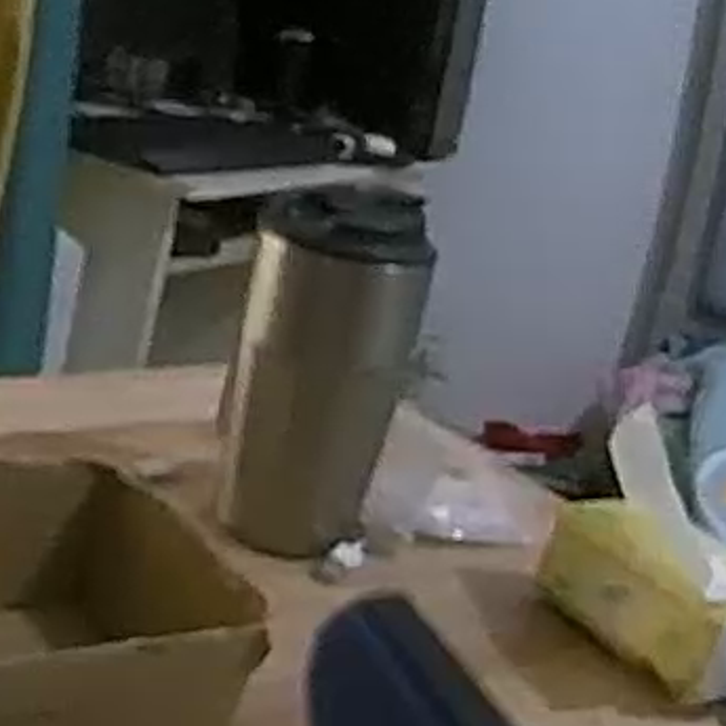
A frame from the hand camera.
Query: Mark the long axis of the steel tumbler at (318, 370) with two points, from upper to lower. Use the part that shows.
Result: (355, 185) and (274, 554)
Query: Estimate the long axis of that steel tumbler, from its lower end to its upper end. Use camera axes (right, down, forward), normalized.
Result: [0.21, -0.92, -0.33]
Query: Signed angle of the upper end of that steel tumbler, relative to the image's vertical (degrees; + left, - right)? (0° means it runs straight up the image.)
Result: -13
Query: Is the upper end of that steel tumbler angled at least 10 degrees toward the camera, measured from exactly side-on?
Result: yes
